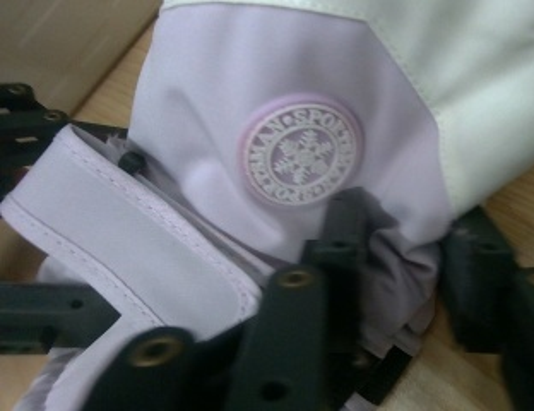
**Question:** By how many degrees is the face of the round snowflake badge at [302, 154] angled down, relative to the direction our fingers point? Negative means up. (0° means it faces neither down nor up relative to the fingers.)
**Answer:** 6

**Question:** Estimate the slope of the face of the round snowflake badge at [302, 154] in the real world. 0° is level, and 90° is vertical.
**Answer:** 48 degrees

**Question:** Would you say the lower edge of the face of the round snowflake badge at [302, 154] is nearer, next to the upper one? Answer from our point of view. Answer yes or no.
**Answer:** no

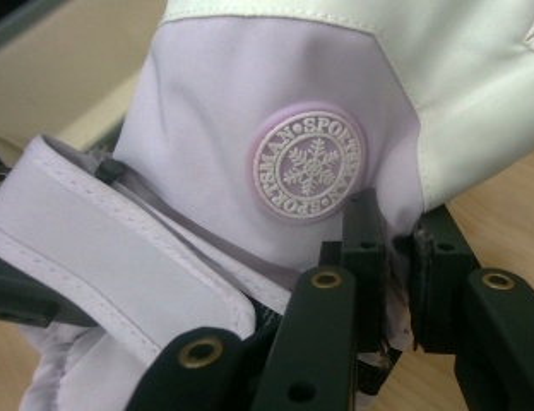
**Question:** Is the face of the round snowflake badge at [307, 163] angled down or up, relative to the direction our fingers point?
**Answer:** down

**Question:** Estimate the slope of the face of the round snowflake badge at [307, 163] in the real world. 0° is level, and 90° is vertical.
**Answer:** 62 degrees

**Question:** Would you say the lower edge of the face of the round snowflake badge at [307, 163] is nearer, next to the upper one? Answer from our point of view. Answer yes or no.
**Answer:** no

